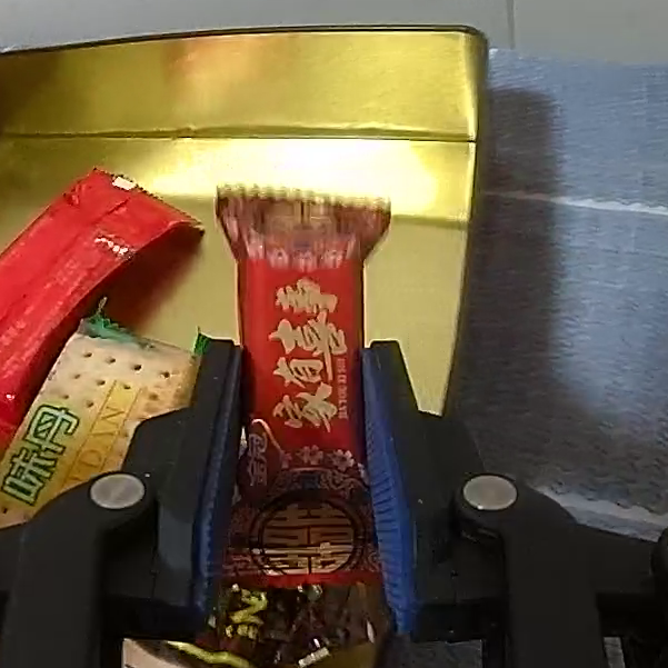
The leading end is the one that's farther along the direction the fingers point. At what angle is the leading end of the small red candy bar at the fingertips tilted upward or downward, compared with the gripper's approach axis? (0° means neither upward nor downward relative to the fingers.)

45 deg upward

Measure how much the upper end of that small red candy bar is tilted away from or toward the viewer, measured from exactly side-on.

14 deg away from the viewer

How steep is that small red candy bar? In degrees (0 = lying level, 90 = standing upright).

16 deg

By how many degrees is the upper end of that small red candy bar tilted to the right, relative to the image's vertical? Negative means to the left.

1

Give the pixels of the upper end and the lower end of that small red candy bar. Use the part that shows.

(307, 190) and (298, 586)

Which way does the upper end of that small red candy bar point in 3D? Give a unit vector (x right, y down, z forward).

x=0.00, y=-0.95, z=0.30

